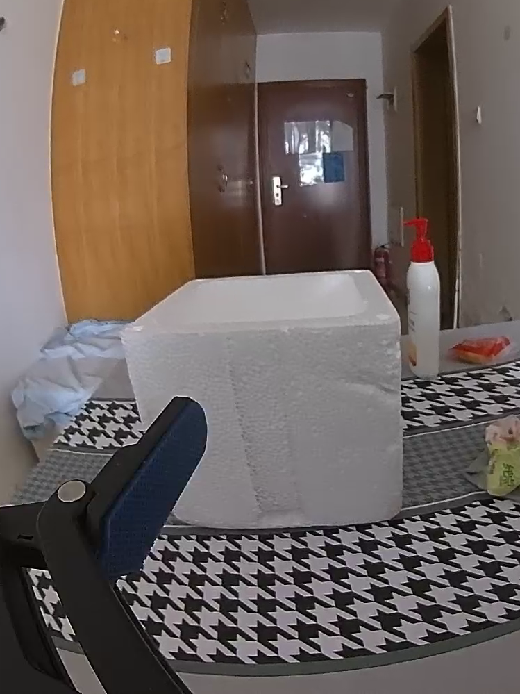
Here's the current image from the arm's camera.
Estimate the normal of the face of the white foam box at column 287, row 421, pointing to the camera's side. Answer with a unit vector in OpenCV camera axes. (-0.09, 0.35, -0.93)
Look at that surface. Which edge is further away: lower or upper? lower
